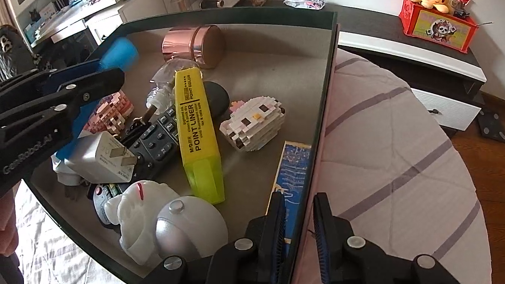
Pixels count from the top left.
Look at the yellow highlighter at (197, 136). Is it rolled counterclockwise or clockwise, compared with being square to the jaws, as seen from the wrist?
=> CCW
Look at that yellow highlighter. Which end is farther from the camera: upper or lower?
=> upper
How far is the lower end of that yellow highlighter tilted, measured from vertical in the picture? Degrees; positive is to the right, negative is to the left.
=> 10
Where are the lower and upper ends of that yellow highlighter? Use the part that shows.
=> (212, 204) and (189, 68)
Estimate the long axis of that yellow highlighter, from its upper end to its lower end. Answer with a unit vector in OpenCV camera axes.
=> (0.25, 0.92, -0.31)
